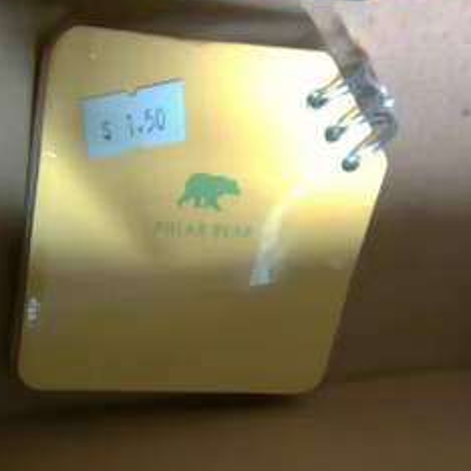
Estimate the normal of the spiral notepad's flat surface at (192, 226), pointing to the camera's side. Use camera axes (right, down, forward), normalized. [0.42, 0.29, -0.86]
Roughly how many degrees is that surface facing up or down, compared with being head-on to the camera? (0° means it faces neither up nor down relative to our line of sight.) down by 17°
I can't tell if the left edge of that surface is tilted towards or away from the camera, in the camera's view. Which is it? towards the camera
